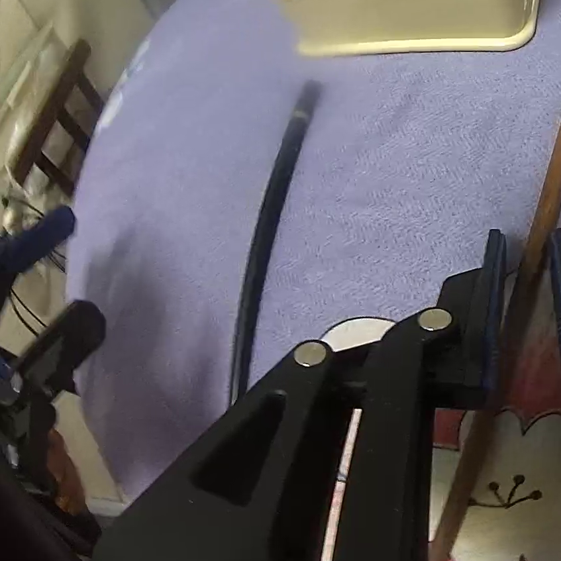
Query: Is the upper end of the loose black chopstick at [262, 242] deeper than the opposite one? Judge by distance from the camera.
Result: Yep
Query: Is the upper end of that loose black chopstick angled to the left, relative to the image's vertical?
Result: Nope
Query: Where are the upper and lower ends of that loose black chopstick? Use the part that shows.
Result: [314, 82] and [237, 407]
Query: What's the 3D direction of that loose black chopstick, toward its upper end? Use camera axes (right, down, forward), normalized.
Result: [0.23, -0.96, 0.16]
